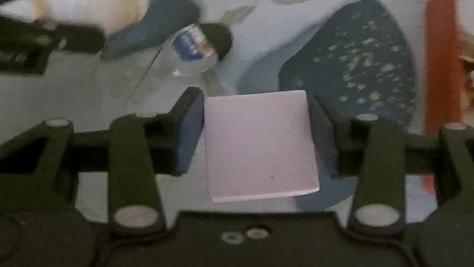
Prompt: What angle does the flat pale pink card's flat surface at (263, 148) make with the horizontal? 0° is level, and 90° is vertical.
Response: 9 degrees

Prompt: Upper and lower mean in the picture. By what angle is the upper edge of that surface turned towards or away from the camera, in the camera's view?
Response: 16 degrees away from the camera

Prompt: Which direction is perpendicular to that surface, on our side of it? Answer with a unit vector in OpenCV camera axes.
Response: [-0.14, -0.31, -0.94]

